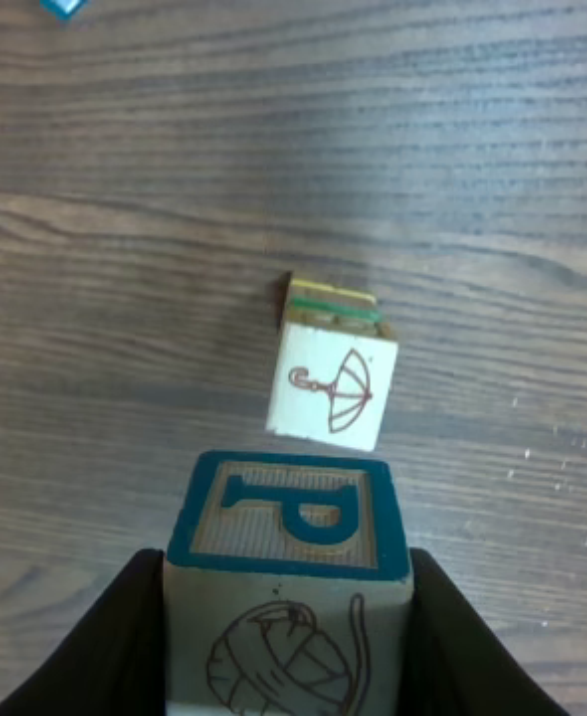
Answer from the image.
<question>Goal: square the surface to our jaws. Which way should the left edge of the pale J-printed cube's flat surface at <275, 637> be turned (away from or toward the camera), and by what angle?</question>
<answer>Turn it toward the camera by 5°</answer>
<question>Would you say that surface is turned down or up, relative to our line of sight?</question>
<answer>Down</answer>
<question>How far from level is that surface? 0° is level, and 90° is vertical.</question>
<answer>1°</answer>
